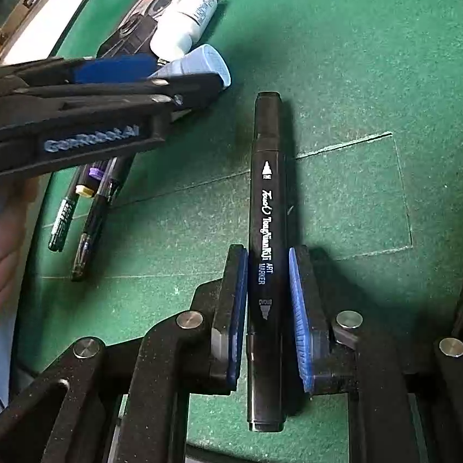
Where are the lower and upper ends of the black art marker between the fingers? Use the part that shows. (264, 431) and (268, 92)
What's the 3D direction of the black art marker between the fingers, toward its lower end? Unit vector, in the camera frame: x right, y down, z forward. (-0.06, 0.93, -0.36)
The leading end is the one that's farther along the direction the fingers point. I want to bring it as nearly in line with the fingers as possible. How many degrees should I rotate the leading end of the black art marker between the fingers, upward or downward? turn it 44 degrees down
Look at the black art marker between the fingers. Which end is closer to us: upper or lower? lower
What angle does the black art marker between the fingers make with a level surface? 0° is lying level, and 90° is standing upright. 2 degrees
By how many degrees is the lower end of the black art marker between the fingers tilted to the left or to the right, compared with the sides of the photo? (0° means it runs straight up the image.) 1 degree left
